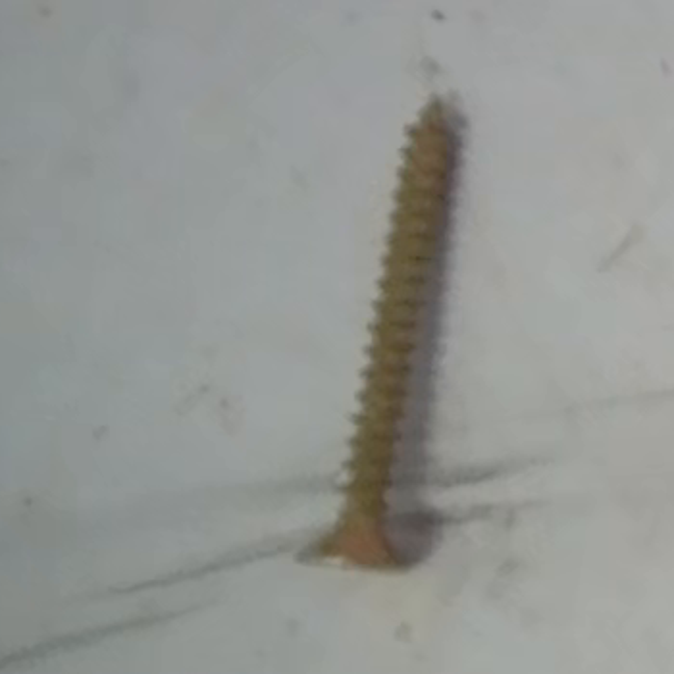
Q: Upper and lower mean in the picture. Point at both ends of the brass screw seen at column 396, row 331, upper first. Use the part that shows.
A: column 441, row 96 and column 351, row 567
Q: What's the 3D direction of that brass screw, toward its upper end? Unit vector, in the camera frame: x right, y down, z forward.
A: x=0.19, y=-0.96, z=0.19
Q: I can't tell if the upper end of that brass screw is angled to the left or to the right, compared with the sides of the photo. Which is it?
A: Right
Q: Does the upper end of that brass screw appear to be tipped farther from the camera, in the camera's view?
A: Yes
